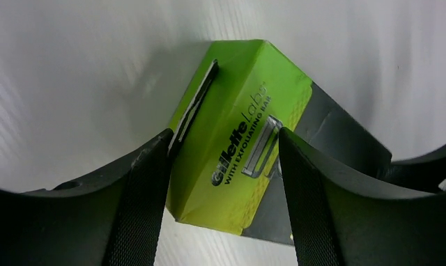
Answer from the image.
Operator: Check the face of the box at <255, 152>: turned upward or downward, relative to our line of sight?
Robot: Downward.
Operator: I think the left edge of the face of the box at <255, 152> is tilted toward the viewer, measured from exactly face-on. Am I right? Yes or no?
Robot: Yes.
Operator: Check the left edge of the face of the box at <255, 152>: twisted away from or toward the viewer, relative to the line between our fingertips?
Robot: Toward the viewer.
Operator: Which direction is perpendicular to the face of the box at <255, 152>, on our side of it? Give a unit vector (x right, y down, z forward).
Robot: (0.57, 0.29, -0.77)
